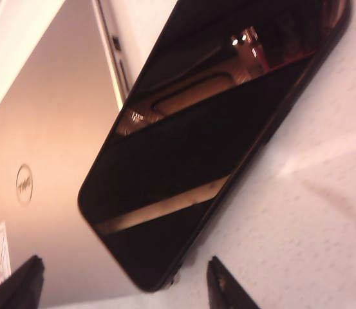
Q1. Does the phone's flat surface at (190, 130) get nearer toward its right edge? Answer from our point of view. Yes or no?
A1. yes

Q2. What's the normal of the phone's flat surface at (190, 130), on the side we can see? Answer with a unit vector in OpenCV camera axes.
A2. [-0.49, -0.10, -0.86]

